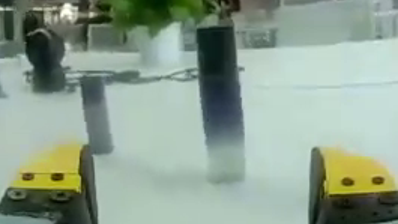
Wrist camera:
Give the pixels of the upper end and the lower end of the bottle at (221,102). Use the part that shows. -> (215,22) and (228,181)
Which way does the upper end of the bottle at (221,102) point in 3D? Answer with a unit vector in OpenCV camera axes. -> [-0.08, -0.96, -0.28]
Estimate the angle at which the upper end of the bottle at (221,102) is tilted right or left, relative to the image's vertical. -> 4° left
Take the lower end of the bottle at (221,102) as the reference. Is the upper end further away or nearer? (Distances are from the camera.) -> nearer
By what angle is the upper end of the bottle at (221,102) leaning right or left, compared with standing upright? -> 1° right
